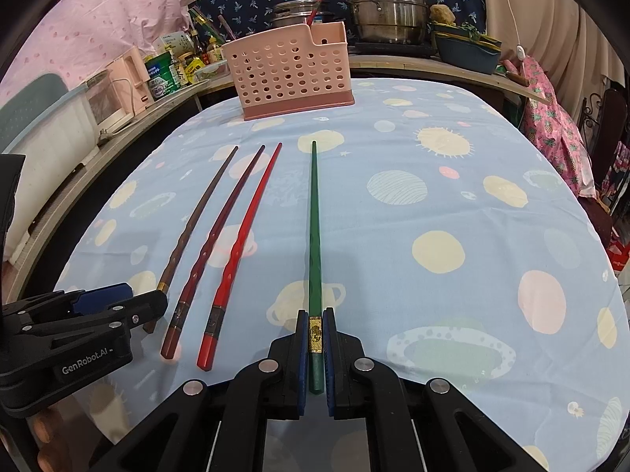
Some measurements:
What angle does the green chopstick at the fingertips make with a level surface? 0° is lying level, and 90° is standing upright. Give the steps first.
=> Ends: upper (313, 140); lower (316, 394)
Axis, lower to upper (right, down, forward): (-0.01, -0.71, 0.70)
Up: (-0.16, -0.66, -0.73)
Result: 2 degrees
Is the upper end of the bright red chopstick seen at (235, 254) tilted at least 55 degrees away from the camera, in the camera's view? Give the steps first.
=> Ends: upper (281, 142); lower (203, 370)
Axis, lower to upper (right, down, forward): (0.10, -0.75, 0.66)
Result: no
